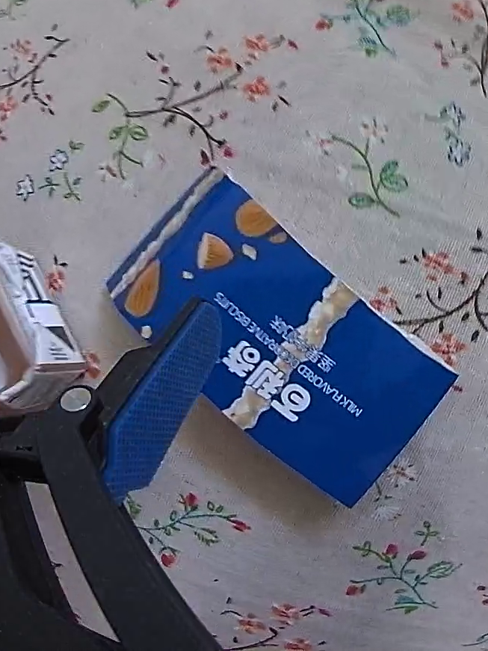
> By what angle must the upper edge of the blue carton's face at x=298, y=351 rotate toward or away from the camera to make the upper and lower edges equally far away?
Turn it away from the camera by 4 degrees.
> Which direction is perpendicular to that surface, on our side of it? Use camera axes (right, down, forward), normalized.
x=-0.13, y=0.01, z=-0.99
